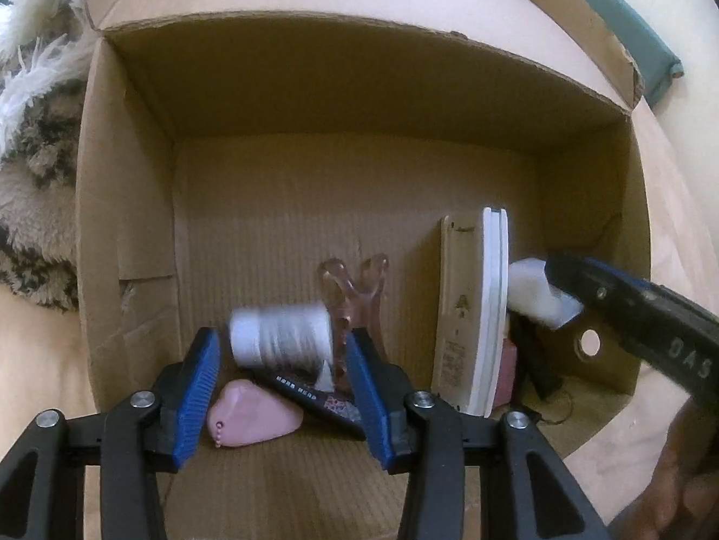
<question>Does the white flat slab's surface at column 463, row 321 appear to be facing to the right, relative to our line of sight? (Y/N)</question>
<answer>N</answer>
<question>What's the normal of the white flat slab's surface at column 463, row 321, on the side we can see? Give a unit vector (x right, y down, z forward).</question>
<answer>(-0.94, -0.03, -0.34)</answer>
